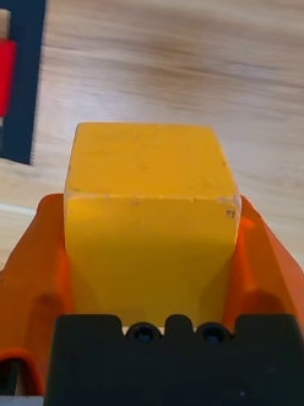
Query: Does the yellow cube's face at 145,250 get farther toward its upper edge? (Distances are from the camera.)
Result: No.
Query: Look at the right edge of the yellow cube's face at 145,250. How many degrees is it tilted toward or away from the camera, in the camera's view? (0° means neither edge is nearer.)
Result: 4 deg away.
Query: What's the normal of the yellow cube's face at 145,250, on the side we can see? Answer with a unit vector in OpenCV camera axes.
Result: x=0.07, y=0.48, z=-0.87
